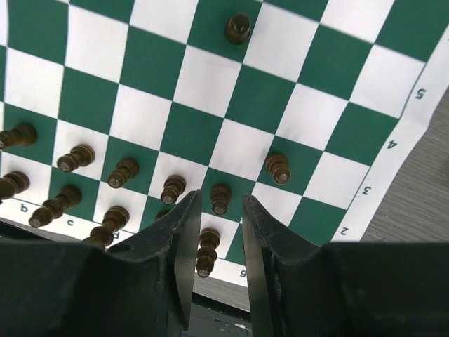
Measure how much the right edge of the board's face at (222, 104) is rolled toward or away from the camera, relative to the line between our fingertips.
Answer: toward by 1°
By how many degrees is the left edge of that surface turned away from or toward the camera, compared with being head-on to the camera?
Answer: away by 2°
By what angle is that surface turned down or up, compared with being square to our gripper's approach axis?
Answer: up by 30°
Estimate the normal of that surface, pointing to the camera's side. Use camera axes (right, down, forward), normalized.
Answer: (-0.03, 0.34, -0.94)
